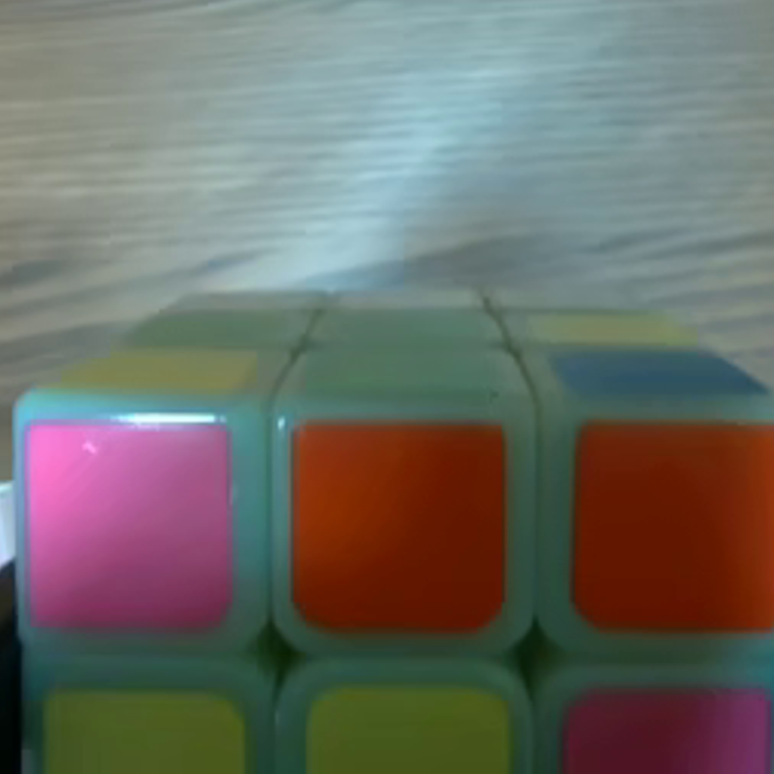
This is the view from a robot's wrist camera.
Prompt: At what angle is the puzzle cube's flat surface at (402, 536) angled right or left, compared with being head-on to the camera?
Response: 0 deg

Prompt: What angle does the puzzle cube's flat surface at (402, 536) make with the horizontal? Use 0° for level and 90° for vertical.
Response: 5 deg

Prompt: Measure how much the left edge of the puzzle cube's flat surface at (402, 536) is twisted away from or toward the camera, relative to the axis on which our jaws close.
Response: 0 deg

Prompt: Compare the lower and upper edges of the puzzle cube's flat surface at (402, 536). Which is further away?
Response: lower

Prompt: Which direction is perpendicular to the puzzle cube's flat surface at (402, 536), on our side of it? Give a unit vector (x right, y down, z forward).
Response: [-0.01, 0.23, -0.97]

